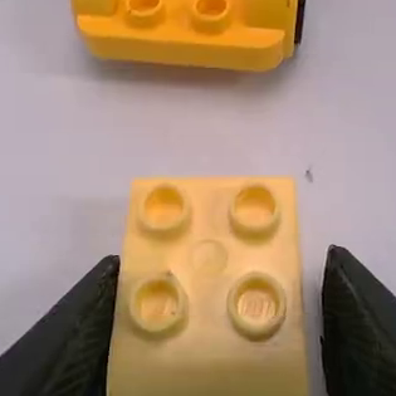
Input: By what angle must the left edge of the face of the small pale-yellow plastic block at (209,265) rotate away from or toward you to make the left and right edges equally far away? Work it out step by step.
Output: Normal (right, down, forward): (-0.08, -0.40, -0.92)
Result: Turn it 3° toward me
